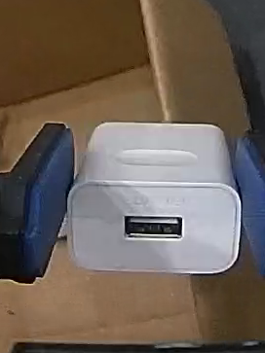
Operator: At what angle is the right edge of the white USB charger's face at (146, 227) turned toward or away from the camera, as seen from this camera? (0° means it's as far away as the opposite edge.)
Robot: toward the camera by 6°
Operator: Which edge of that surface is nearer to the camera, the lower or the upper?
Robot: the upper edge
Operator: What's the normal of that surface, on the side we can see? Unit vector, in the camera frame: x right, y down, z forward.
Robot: (-0.11, 0.49, -0.87)
